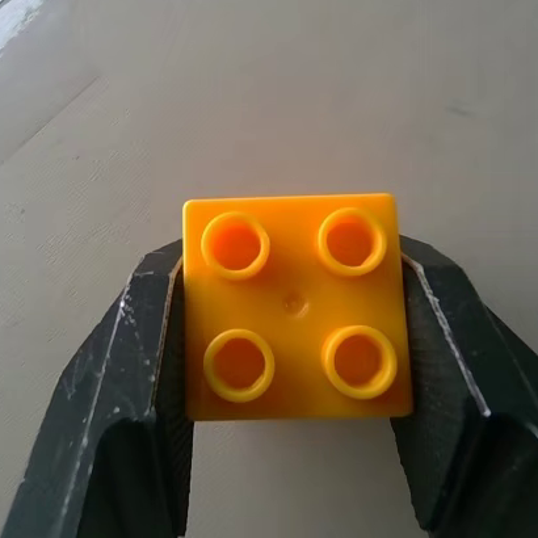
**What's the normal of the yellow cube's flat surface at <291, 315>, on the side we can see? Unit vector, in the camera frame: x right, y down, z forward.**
x=0.03, y=-0.19, z=-0.98

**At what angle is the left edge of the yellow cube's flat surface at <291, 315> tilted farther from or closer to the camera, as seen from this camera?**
4° closer to the camera

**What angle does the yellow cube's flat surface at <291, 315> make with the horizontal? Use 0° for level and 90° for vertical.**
5°

